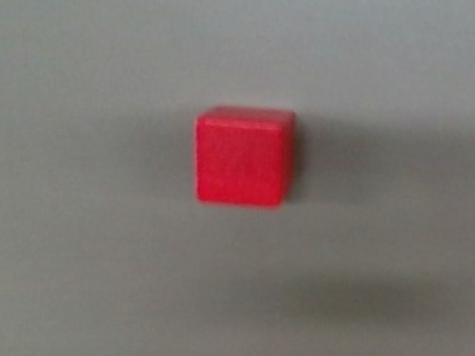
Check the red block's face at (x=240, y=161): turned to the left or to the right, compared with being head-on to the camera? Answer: Left
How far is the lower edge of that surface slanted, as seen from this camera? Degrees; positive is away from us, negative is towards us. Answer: 14
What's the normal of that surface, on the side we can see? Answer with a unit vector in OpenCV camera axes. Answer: [-0.19, 0.27, -0.95]
